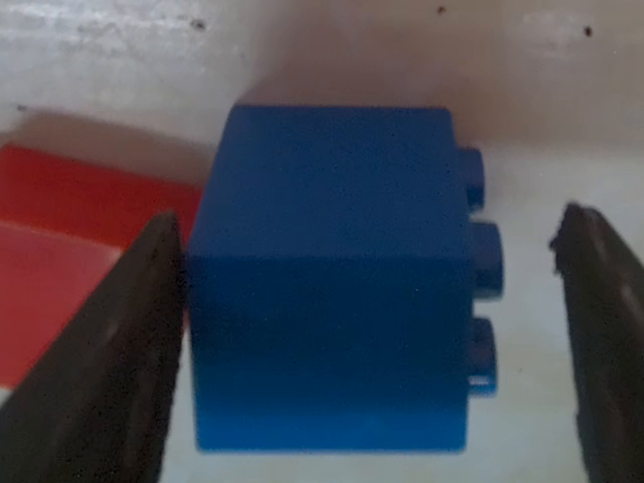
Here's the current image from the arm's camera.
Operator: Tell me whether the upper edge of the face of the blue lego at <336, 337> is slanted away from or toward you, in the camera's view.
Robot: Toward me.
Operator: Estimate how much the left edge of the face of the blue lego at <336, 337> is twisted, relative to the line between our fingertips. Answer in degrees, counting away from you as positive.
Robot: 1
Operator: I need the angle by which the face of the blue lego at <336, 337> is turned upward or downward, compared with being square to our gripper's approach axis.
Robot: 17° upward.
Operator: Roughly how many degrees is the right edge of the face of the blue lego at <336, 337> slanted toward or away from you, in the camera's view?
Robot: 3° toward me.
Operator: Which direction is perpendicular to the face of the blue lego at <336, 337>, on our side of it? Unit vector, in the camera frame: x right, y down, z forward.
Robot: x=-0.06, y=0.61, z=-0.79
